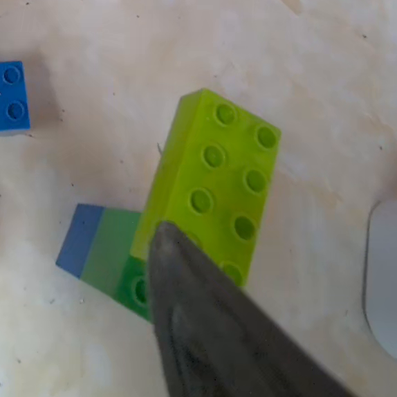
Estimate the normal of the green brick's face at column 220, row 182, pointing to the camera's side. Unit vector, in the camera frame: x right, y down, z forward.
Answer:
x=0.41, y=-0.10, z=-0.91
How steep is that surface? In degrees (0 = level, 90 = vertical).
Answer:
8°
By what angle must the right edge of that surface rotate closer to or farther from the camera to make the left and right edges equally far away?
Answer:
Turn it 27° closer to the camera
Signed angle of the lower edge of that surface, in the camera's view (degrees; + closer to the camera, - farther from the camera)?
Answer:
8
